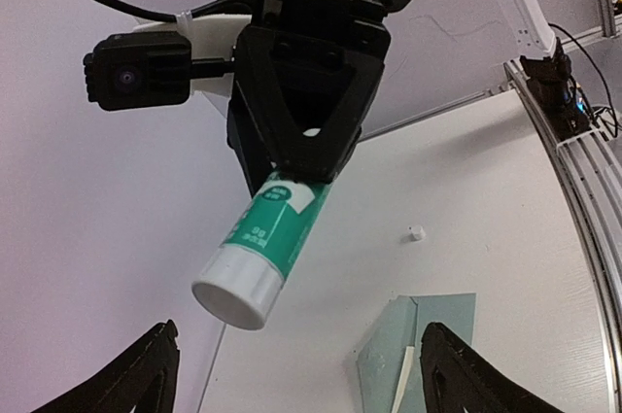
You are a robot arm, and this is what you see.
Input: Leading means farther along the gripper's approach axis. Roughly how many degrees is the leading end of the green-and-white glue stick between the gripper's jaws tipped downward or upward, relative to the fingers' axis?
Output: 16 degrees up
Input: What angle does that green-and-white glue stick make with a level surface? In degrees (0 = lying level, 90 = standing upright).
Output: 10 degrees
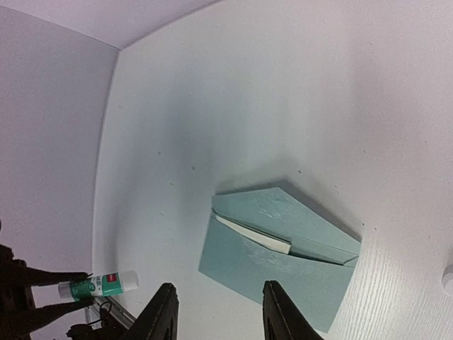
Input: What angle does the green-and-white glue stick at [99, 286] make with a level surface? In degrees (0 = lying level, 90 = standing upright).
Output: 58 degrees
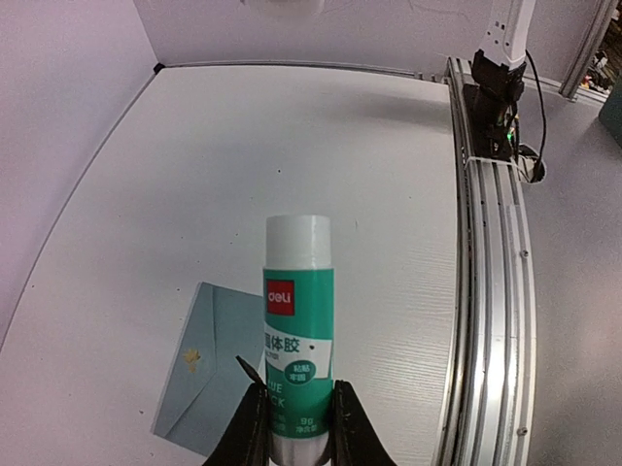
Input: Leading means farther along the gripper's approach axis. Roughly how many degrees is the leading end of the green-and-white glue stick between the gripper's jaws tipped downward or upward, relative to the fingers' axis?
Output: 60 degrees up
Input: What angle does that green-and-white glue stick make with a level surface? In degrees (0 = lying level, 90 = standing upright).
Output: 26 degrees
